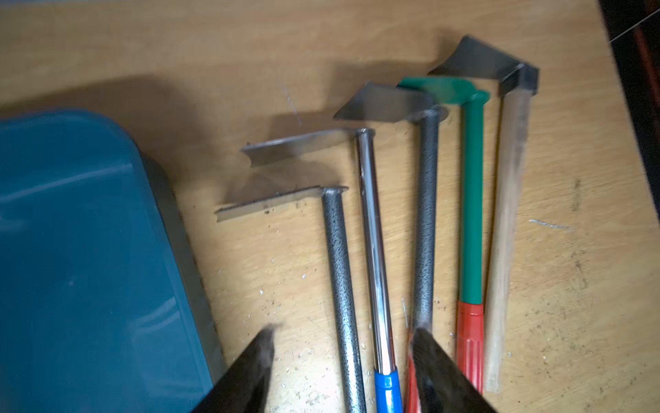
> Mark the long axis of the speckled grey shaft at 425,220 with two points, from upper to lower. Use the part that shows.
430,110 and 421,332
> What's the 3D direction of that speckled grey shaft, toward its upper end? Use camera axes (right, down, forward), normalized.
x=0.05, y=-1.00, z=0.02
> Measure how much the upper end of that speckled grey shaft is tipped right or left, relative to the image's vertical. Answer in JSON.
{"direction": "right", "degrees": 2}
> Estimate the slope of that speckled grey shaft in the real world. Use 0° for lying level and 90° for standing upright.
3 deg
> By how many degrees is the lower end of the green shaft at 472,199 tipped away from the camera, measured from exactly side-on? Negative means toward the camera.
-6
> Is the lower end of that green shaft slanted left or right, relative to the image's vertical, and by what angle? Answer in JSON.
{"direction": "left", "degrees": 1}
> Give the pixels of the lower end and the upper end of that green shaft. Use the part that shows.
470,303 and 473,91
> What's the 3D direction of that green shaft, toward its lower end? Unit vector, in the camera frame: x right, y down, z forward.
x=-0.04, y=1.00, z=-0.05
